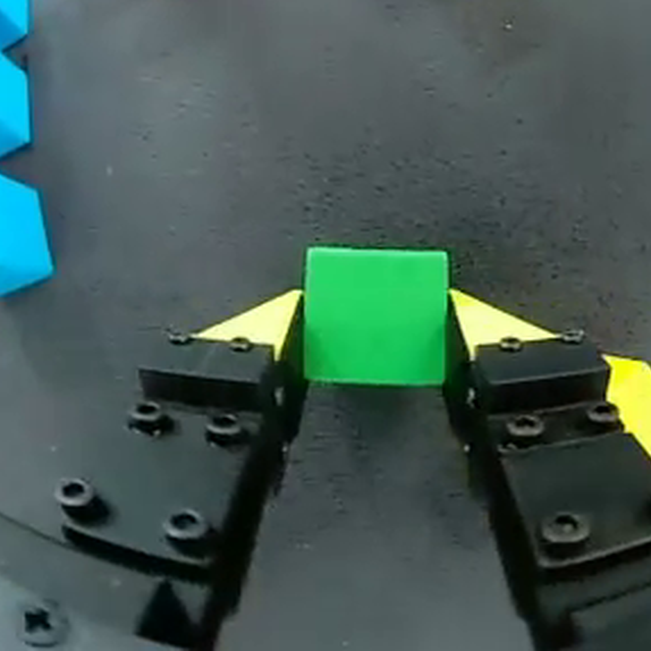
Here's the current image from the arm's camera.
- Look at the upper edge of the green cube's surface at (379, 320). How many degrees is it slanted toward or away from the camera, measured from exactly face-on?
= 3° toward
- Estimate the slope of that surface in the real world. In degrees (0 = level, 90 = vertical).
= 1°
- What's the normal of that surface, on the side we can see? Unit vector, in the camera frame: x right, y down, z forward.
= (-0.10, 0.06, -0.99)
